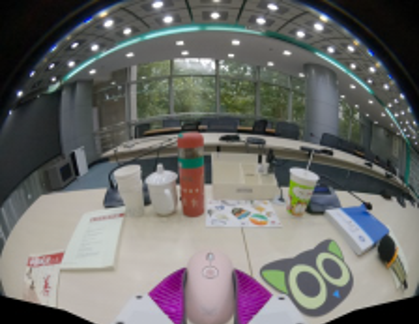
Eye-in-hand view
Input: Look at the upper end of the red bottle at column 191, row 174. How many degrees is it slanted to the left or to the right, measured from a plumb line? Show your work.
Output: Ends: upper column 190, row 132; lower column 192, row 216
Axis, lower to upper (right, down, forward): (0.01, -0.97, -0.22)
Up: (-0.01, -0.96, -0.28)
Result: 1° to the right
